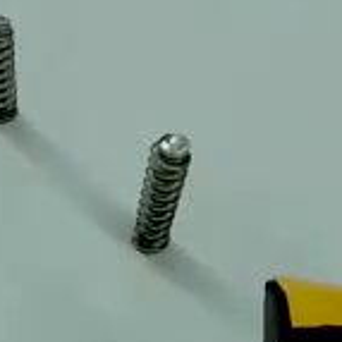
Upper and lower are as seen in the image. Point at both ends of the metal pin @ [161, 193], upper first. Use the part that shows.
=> [175, 133] and [145, 252]
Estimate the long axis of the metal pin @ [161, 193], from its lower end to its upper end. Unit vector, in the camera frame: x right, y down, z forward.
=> [0.17, -0.73, -0.67]
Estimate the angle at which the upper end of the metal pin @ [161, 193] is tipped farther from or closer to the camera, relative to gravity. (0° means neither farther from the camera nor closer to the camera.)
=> 3 degrees farther.
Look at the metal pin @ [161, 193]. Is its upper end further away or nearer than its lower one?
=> Nearer.
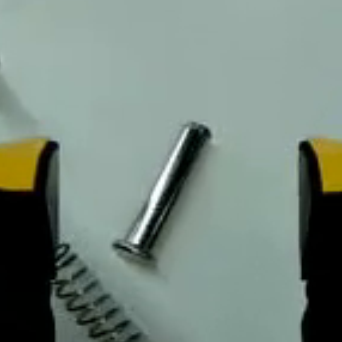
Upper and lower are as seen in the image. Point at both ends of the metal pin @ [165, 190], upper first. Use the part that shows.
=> [198, 122] and [131, 257]
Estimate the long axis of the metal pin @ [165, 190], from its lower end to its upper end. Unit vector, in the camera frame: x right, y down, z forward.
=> [0.39, -0.83, 0.39]
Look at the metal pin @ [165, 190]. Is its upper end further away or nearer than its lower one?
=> Further away.
